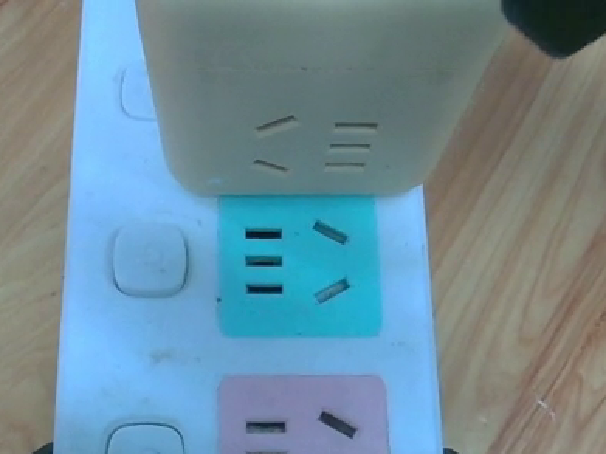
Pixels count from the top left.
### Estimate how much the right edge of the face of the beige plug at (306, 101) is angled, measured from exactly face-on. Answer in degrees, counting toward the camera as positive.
-1

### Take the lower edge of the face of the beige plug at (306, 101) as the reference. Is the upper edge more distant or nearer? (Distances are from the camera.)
Nearer

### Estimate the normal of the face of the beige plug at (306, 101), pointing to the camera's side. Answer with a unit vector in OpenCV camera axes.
[0.00, 0.89, -0.46]

